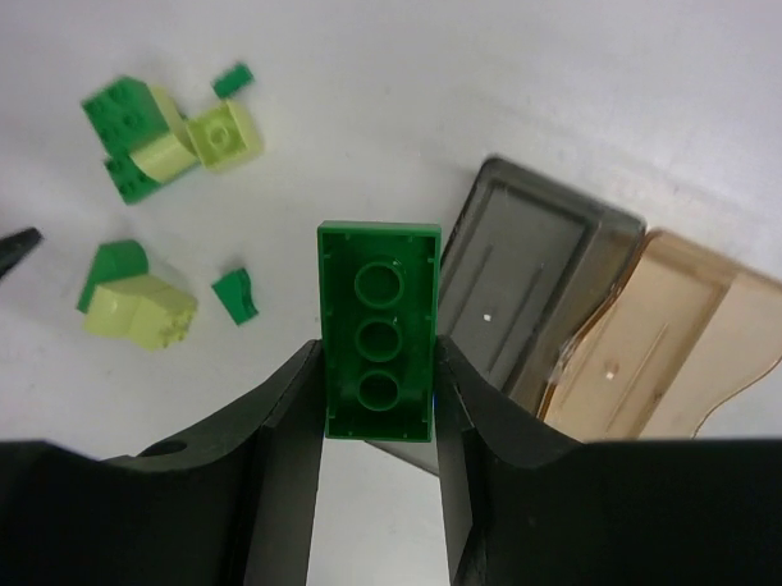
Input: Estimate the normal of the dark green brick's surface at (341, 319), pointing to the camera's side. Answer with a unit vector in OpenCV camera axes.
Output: x=-0.01, y=0.28, z=-0.96
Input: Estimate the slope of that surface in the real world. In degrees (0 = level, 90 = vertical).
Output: 10°
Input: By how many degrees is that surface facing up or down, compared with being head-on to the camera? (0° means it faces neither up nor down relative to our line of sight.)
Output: 19° down
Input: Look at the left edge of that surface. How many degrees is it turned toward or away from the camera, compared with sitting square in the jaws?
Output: 1° toward
